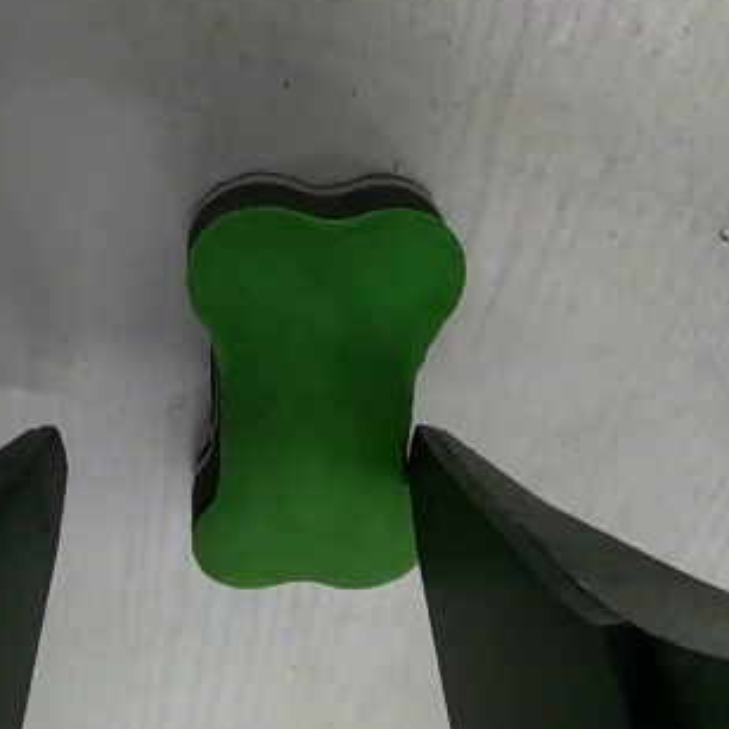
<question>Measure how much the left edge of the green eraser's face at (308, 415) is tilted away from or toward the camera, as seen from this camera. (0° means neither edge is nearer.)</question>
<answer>toward the camera by 4 degrees</answer>
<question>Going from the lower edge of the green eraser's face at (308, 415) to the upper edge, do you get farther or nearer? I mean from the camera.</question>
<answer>nearer</answer>
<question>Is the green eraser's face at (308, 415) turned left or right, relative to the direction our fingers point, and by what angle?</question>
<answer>0 degrees</answer>
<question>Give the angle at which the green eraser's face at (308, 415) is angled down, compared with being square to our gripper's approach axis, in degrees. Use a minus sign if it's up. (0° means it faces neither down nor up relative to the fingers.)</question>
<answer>-24</answer>
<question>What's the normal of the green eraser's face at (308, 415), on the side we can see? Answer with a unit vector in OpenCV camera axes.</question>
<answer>[0.11, 0.47, -0.88]</answer>
